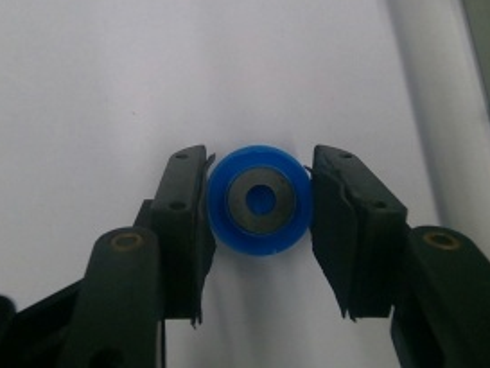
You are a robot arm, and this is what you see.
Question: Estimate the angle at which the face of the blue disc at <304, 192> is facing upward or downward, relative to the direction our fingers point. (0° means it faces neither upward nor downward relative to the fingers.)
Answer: up by 18 deg

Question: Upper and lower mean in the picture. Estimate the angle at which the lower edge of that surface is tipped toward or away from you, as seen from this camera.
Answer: away by 5 deg

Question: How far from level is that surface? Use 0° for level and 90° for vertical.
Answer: 7 deg

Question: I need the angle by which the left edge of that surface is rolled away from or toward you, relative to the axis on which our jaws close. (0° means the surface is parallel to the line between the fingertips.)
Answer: away by 5 deg

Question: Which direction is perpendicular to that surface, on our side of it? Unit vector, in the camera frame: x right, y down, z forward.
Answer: x=-0.03, y=0.06, z=-1.00

